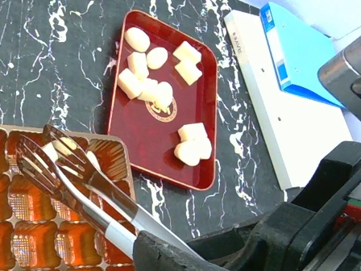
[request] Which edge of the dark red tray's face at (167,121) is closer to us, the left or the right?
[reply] Left
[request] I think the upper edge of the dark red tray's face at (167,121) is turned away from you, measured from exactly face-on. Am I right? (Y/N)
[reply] Y
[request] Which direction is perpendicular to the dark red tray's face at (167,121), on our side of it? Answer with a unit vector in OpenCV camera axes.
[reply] x=0.66, y=-0.36, z=-0.66
